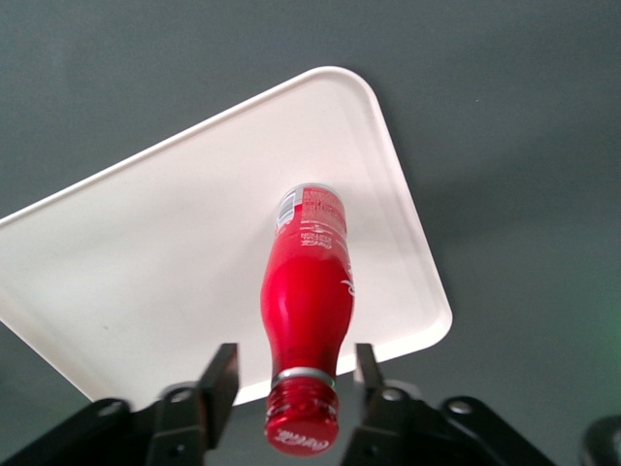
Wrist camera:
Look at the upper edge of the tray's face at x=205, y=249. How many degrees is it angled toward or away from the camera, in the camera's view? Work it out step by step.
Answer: Normal (right, down, forward): [-0.01, 0.46, -0.89]
Result: 30 deg toward
